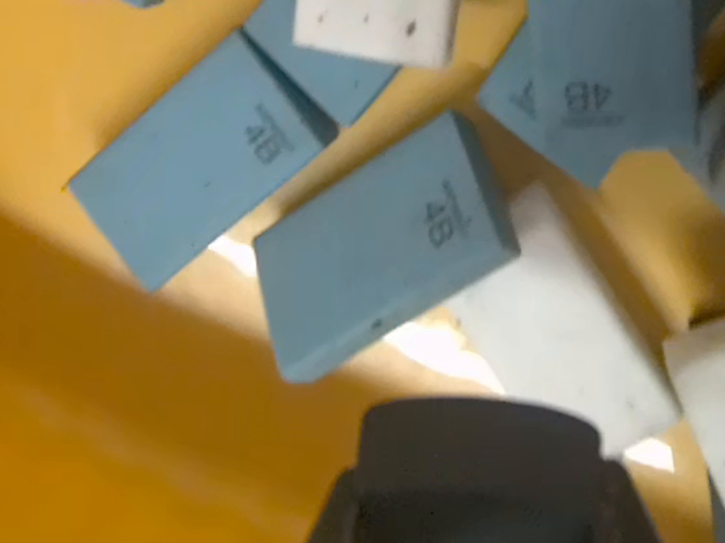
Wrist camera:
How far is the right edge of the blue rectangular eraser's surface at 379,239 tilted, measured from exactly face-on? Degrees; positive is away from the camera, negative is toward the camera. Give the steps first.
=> Normal (right, down, forward): x=-0.54, y=0.02, z=-0.84
Result: -31
